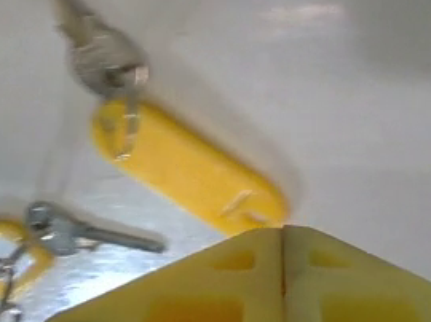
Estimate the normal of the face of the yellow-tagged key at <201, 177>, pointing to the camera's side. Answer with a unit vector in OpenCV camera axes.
x=-0.38, y=0.64, z=-0.67
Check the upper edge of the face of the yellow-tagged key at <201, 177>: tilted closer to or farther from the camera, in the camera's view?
Closer.
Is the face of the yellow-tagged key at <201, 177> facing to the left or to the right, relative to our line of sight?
Left.
